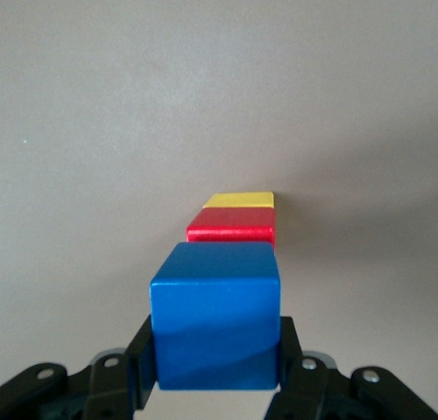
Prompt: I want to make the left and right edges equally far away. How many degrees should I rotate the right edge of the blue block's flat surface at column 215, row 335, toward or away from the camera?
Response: turn it 6° away from the camera

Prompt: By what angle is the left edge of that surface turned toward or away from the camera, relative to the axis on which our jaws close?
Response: 1° away from the camera

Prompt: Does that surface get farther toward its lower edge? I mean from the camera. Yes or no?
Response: yes

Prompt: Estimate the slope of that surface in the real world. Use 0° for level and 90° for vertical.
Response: 8°

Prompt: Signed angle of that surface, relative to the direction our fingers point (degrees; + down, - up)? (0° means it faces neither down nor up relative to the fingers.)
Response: 0

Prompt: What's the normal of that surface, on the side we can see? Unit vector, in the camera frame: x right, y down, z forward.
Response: (-0.09, 0.11, -0.99)

